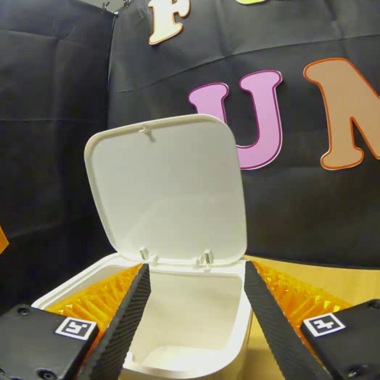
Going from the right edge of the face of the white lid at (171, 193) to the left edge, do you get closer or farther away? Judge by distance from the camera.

Farther away

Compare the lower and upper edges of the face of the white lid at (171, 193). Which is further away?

Lower

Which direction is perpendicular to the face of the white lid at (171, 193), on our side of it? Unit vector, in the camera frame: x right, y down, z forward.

x=-0.31, y=0.29, z=-0.91

